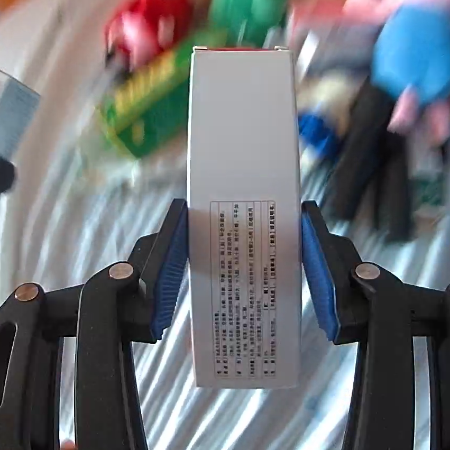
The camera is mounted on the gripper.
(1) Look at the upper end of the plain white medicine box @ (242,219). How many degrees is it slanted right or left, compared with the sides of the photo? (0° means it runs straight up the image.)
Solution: left by 2 degrees
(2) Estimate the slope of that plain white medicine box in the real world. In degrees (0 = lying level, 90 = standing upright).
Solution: 20 degrees
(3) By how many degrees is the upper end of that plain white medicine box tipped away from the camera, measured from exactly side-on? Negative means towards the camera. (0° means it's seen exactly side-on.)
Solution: 1
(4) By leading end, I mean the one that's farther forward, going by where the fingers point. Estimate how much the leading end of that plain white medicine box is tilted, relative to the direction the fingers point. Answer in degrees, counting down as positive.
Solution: -57
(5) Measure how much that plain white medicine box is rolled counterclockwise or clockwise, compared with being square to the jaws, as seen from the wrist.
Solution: counterclockwise by 2 degrees
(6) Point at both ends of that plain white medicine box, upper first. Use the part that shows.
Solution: (238,47) and (248,389)
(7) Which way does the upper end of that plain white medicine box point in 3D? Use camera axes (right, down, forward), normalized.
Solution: x=-0.02, y=-1.00, z=0.00
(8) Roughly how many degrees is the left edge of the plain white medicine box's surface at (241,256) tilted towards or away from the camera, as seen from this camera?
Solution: away by 1 degree
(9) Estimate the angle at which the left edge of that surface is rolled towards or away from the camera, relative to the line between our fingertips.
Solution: away by 1 degree
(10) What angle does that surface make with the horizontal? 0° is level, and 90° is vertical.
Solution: 19 degrees
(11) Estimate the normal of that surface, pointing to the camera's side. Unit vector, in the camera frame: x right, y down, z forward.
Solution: x=-0.07, y=-0.01, z=-1.00
